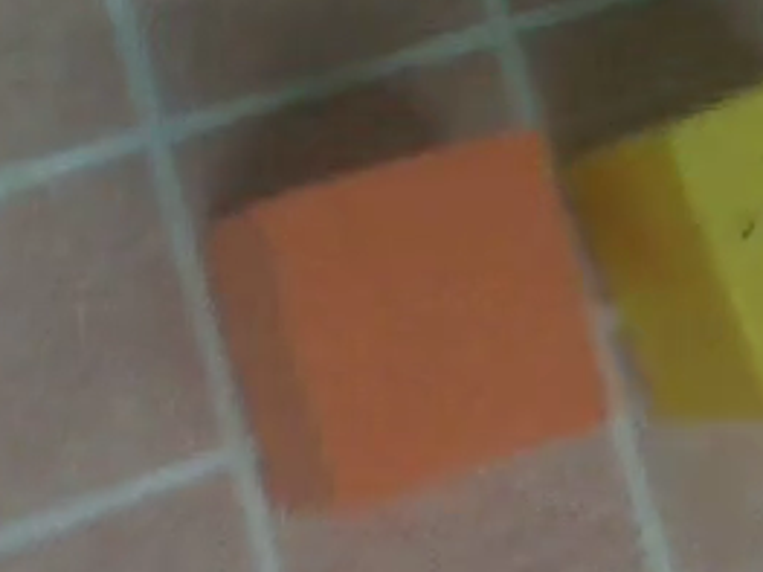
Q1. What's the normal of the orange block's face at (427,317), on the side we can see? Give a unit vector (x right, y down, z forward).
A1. (0.25, -0.22, -0.94)

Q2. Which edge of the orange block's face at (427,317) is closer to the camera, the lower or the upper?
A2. The lower edge.

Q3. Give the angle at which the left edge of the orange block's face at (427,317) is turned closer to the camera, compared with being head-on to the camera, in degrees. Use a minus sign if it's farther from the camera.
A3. 16

